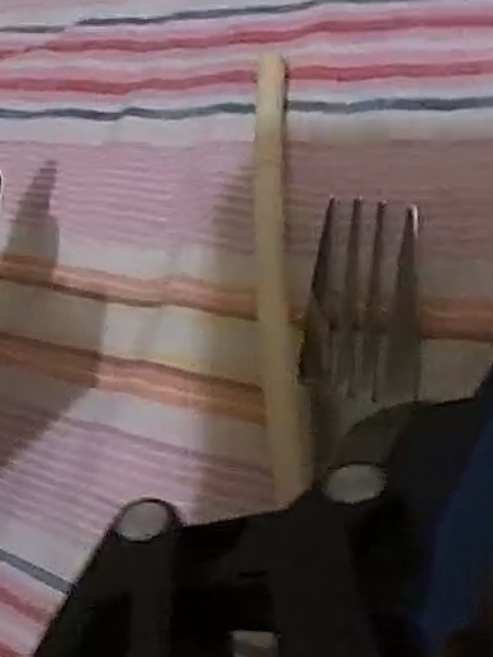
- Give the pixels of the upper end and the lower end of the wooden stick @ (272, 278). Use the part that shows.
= (274, 54) and (297, 500)
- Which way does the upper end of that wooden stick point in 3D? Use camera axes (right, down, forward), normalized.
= x=-0.02, y=-0.91, z=0.42
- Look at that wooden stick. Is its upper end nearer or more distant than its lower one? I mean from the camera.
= more distant
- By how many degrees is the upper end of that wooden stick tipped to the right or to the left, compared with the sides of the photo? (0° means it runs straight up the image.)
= 3 degrees to the left
